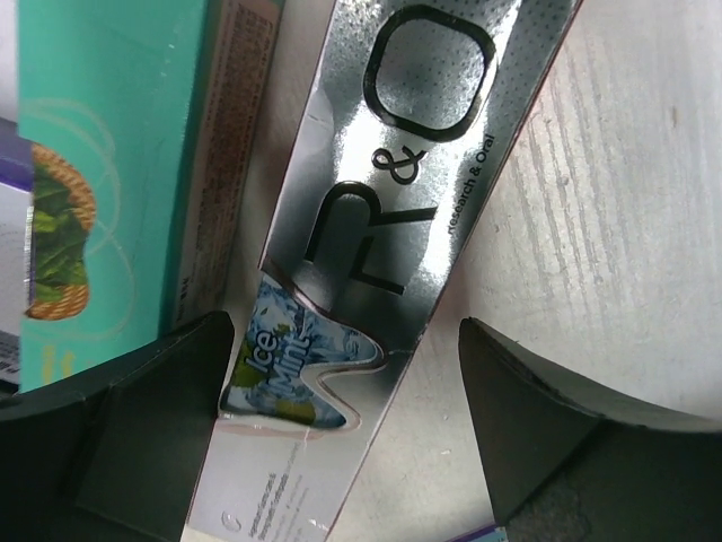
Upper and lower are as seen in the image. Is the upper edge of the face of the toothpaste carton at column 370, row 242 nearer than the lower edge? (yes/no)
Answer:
Yes
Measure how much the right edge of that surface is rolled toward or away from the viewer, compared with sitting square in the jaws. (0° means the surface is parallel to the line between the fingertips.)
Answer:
4° toward
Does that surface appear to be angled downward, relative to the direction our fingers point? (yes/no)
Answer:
No
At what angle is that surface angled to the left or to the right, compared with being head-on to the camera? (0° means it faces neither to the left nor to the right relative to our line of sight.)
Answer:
4° left
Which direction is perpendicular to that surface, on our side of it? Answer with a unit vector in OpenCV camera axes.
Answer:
x=-0.08, y=0.38, z=-0.92
